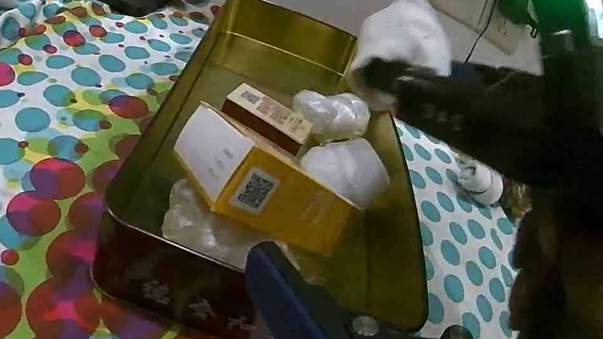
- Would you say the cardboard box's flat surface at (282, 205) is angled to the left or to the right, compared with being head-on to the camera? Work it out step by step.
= Normal (right, down, forward): (0.56, 0.51, -0.65)
Result: To the right.
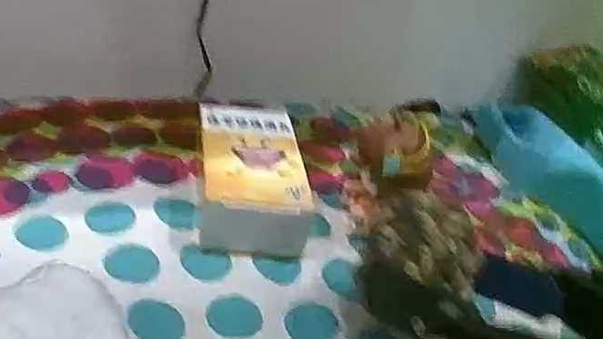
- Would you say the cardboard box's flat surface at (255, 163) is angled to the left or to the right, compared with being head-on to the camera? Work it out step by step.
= Normal (right, down, forward): (0.22, -0.81, -0.54)
Result: To the right.
